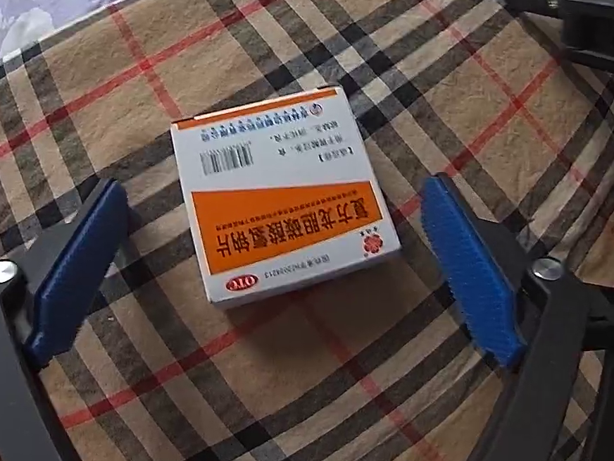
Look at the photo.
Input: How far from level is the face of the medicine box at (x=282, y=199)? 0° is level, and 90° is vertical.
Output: 1 degree.
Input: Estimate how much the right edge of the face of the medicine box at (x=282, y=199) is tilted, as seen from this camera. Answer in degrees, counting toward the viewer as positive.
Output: -3
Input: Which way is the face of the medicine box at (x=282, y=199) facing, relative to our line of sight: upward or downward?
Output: Up.
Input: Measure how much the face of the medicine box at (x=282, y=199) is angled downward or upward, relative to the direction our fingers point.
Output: Up by 45 degrees.
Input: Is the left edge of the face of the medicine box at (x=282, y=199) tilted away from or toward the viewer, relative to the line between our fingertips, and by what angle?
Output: Toward by 1 degree.
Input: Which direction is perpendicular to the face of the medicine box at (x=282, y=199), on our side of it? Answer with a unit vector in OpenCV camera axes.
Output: [0.10, -0.14, -0.99]
